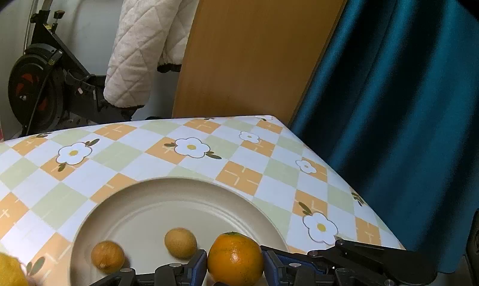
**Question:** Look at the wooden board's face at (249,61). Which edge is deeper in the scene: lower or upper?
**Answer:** lower

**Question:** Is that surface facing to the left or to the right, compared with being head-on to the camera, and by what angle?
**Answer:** 3° right

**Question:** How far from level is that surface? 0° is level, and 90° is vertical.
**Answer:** 90°

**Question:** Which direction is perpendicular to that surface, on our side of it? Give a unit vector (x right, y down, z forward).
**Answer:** [0.01, 0.51, -0.86]

